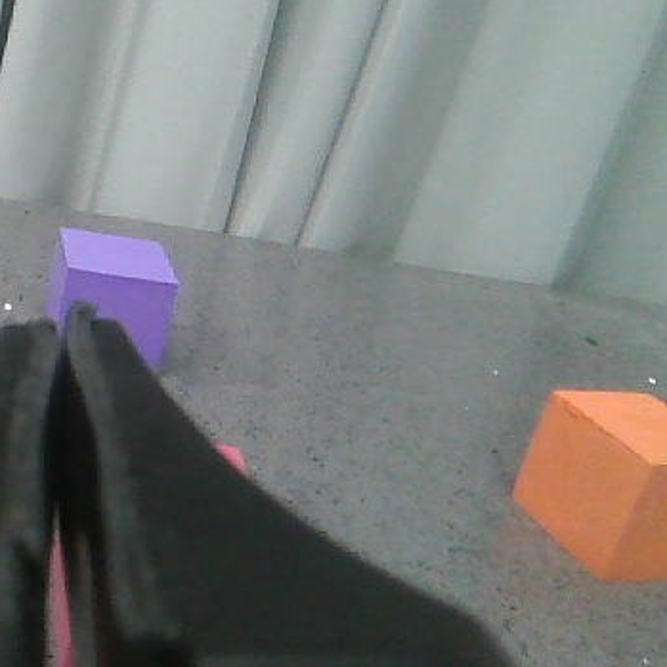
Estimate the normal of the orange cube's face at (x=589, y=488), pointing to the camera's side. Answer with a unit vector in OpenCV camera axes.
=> [-0.82, -0.04, -0.57]
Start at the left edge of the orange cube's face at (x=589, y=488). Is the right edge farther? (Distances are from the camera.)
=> nope
